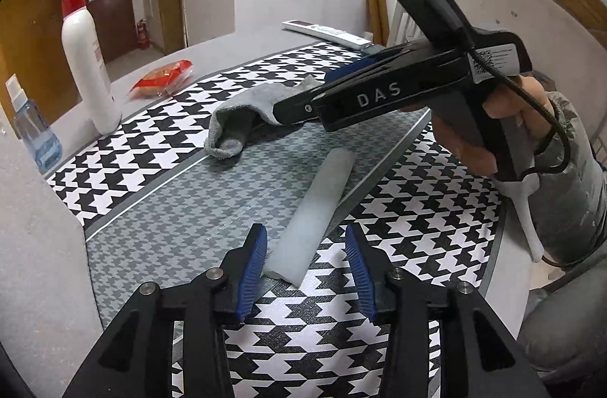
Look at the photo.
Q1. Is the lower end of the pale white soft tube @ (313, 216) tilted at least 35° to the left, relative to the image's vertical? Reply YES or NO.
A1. NO

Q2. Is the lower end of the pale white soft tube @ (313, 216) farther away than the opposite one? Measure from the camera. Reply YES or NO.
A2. NO

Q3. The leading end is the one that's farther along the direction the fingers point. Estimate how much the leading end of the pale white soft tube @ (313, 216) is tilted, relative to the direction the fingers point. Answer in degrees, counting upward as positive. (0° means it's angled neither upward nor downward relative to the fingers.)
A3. 33

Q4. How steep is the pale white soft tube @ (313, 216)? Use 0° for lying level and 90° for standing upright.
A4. 2°

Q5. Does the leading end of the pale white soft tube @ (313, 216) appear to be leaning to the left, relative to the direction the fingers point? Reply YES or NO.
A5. NO

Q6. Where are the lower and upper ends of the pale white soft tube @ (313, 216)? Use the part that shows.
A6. (279, 282) and (346, 148)

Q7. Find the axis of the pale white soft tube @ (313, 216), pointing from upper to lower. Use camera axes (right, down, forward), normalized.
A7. [-0.42, 0.75, -0.51]

